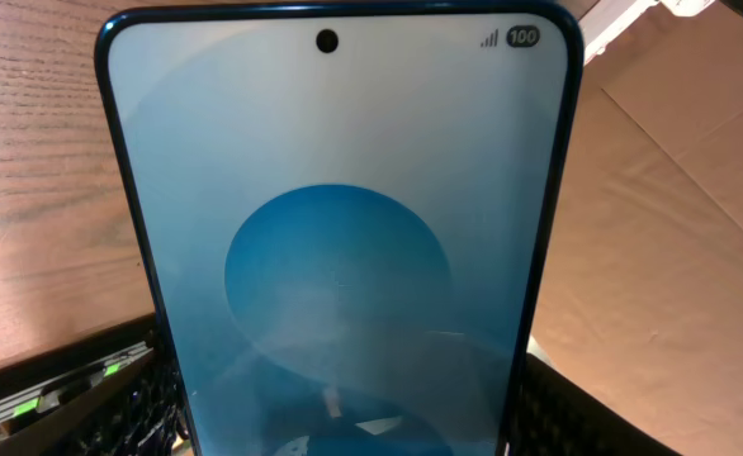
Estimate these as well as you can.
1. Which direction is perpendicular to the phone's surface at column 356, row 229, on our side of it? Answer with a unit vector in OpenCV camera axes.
[0.00, 0.38, -0.93]
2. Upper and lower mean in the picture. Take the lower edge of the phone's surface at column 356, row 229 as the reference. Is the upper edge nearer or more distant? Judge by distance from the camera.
Nearer
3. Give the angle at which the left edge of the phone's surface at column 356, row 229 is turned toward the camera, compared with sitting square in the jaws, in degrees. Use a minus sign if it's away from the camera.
-3
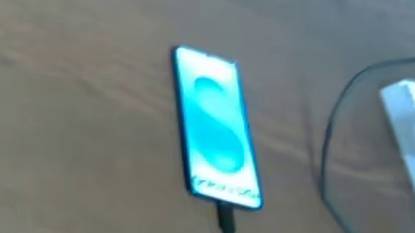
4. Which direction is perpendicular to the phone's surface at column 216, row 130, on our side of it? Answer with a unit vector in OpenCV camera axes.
[0.67, -0.40, -0.62]
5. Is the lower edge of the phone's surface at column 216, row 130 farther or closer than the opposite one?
Closer
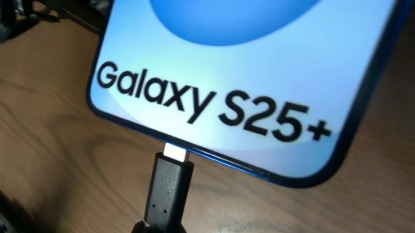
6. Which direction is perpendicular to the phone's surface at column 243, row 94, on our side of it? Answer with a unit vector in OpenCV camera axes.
[-0.27, -0.10, -0.96]
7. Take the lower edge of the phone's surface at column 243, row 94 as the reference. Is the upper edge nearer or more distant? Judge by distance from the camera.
More distant
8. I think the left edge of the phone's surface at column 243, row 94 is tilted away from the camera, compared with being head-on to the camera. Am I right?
Yes
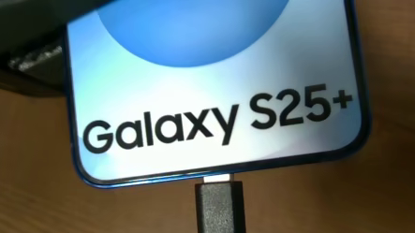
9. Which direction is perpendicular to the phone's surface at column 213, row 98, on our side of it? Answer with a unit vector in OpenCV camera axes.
[-0.14, -0.22, -0.97]
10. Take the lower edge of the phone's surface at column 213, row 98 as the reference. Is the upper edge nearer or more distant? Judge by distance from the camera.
More distant
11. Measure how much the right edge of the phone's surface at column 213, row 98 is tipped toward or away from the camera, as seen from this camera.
Toward by 7°
